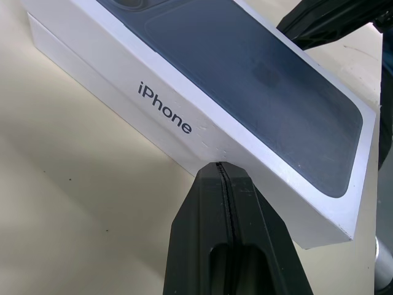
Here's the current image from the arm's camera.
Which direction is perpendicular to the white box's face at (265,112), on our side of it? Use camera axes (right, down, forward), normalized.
(0.38, -0.46, -0.80)
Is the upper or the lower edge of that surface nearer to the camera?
the lower edge
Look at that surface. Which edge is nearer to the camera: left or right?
the left edge
